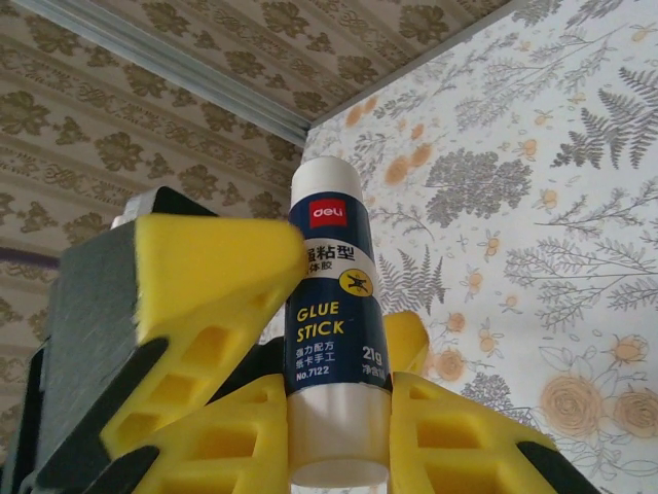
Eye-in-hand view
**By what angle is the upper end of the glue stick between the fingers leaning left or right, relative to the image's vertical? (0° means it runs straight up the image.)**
2 degrees left

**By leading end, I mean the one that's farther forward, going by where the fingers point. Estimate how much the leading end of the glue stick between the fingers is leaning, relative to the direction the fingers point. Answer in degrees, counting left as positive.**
1

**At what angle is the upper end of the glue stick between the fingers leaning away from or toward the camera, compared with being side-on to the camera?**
36 degrees away

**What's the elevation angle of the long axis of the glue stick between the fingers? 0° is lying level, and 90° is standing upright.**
6 degrees

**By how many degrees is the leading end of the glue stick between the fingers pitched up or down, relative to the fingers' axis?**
25 degrees up

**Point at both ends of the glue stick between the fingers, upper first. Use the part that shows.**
x=330, y=157 and x=341, y=487

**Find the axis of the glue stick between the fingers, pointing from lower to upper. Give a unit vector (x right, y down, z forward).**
[-0.02, -0.77, 0.64]

